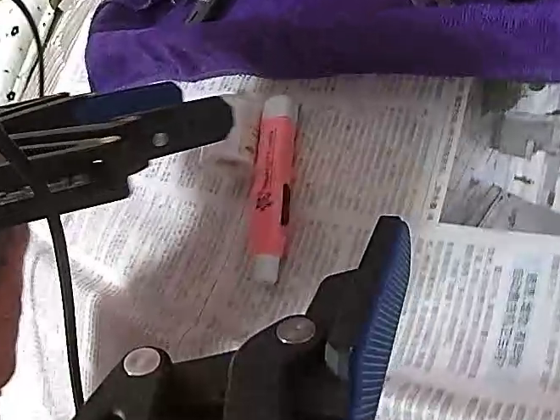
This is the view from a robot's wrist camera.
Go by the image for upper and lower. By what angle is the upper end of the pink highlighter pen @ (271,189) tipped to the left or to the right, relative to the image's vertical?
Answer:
to the right by 5°
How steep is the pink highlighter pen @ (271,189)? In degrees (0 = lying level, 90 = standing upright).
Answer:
3°
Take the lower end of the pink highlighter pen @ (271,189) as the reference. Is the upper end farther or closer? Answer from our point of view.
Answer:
farther
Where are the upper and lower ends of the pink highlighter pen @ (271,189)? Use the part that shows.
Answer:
(283,95) and (265,282)
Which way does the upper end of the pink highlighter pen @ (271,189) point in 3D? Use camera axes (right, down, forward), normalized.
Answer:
x=0.09, y=-0.96, z=0.28
